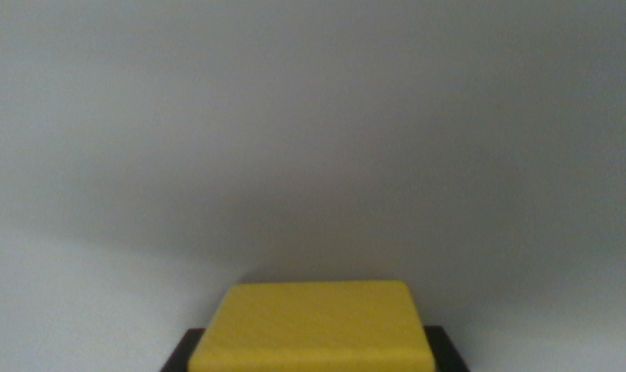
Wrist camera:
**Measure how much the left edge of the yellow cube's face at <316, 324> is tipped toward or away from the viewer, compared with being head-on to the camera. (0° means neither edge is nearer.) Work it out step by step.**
Normal (right, down, forward): x=-0.03, y=-0.96, z=-0.27
Result: 3° away

